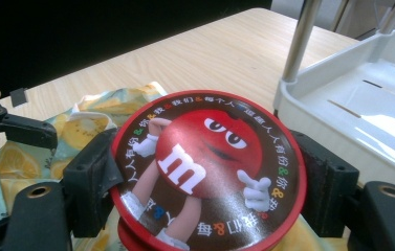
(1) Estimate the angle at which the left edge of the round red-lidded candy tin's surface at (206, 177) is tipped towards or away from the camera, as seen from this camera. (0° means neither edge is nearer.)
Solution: 7 deg towards the camera.
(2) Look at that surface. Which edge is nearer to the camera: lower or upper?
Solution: The lower edge.
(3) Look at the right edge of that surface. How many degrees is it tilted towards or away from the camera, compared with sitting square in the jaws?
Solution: 0 deg.
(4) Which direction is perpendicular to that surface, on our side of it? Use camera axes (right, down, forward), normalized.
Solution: [0.08, -0.61, -0.79]
